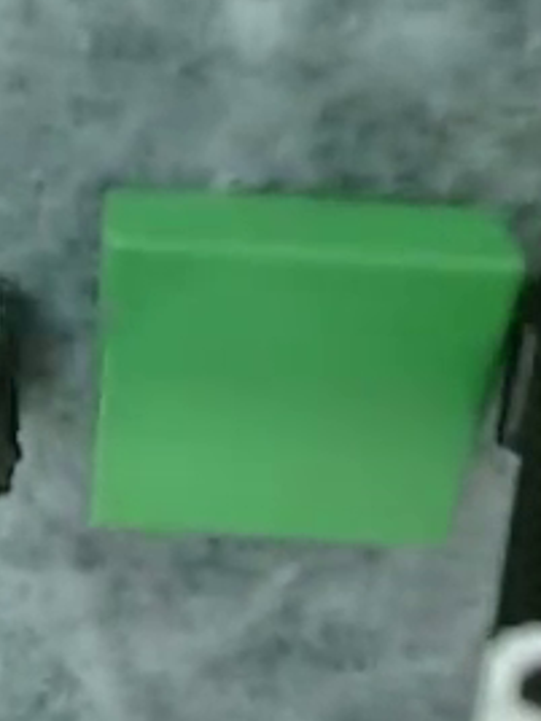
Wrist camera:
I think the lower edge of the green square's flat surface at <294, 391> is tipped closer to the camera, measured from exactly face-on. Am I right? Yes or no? no
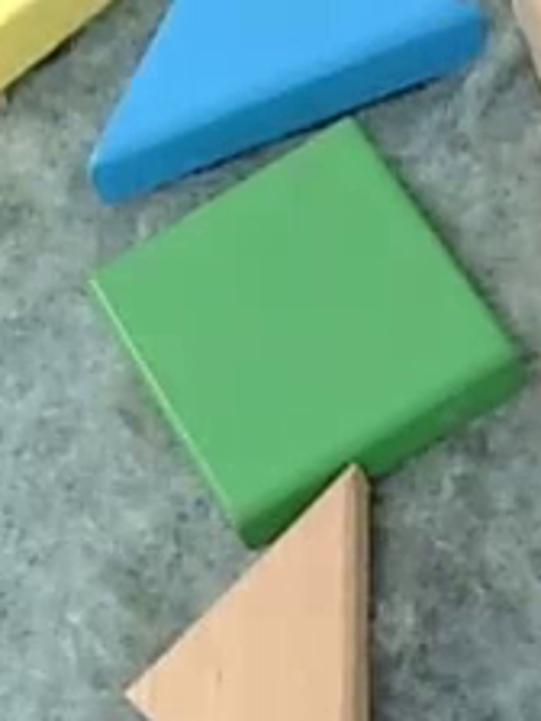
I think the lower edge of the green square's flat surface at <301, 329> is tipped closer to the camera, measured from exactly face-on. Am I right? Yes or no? yes
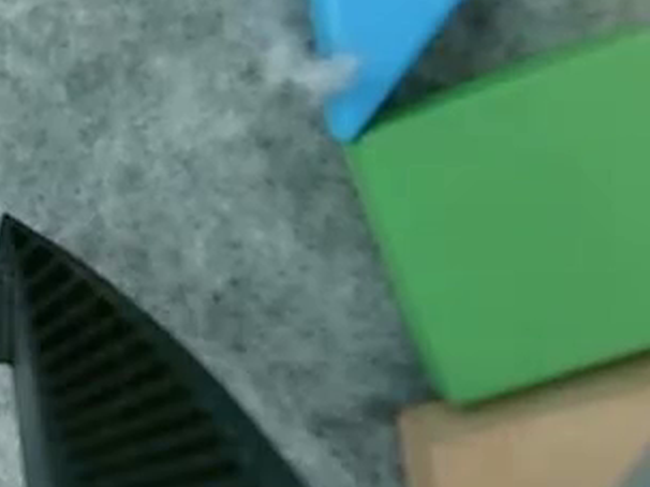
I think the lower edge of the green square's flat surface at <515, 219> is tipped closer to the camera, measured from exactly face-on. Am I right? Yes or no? no
